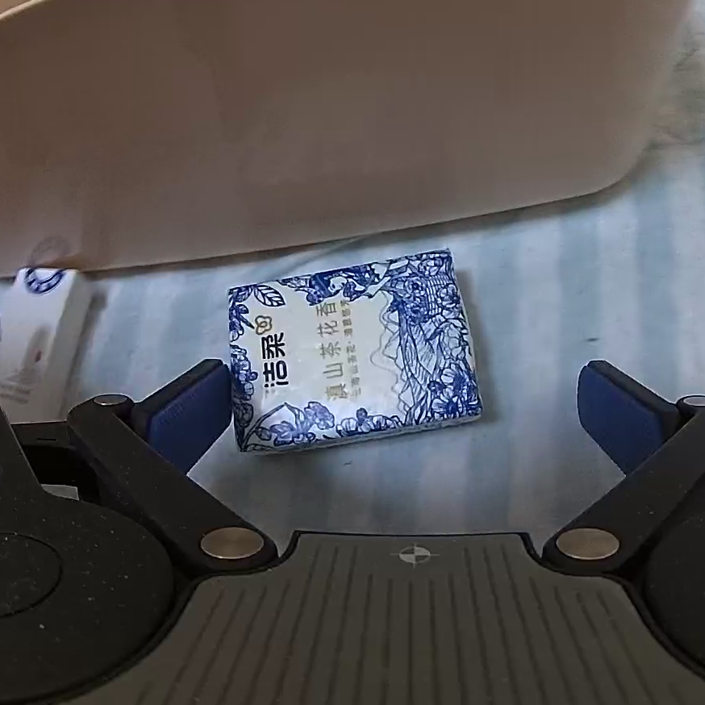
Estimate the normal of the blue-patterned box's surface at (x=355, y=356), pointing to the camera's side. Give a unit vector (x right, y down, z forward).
(-0.19, -0.19, -0.96)
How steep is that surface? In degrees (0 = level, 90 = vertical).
7°.
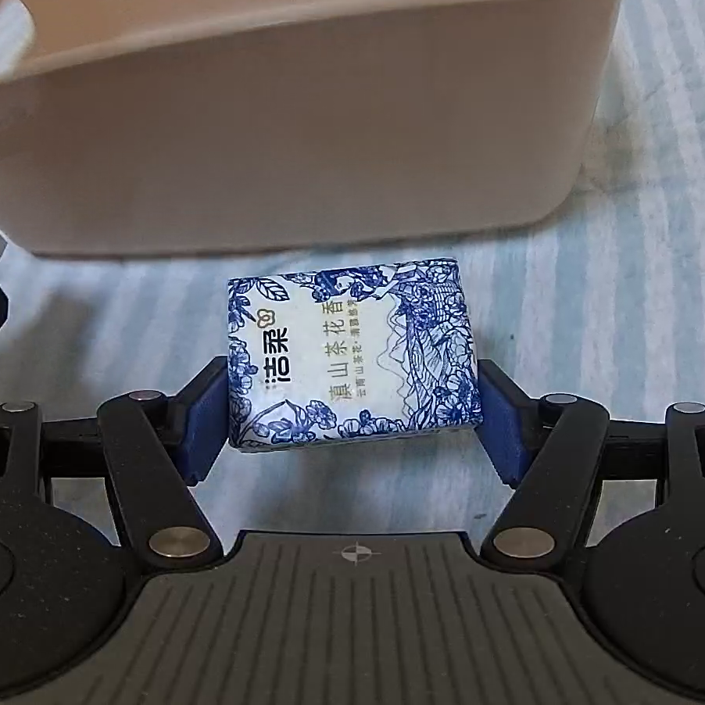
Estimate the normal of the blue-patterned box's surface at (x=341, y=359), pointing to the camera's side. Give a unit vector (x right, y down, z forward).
(-0.01, -0.27, -0.96)
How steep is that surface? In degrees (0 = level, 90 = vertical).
9°.
